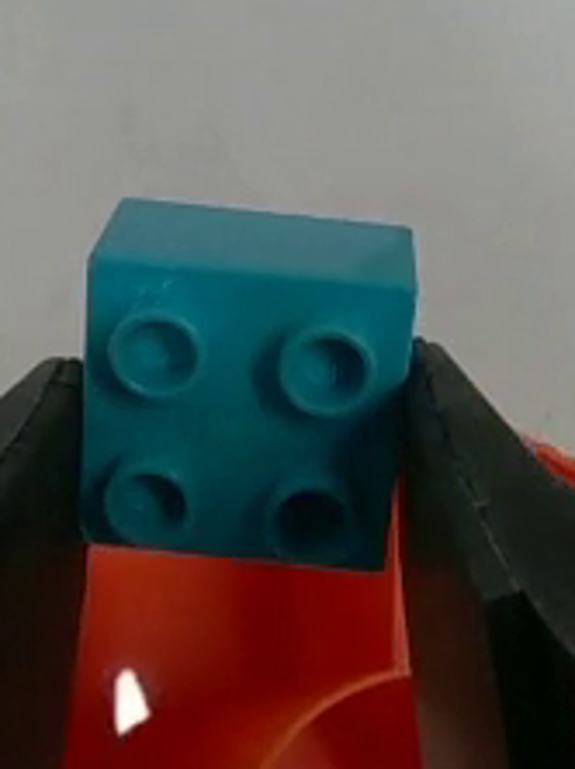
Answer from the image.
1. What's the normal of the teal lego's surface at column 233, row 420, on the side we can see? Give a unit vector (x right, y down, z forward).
x=-0.04, y=0.40, z=-0.91
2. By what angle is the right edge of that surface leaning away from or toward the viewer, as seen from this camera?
5 deg toward
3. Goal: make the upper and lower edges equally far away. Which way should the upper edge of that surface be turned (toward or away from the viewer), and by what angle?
turn it 25 deg away from the viewer
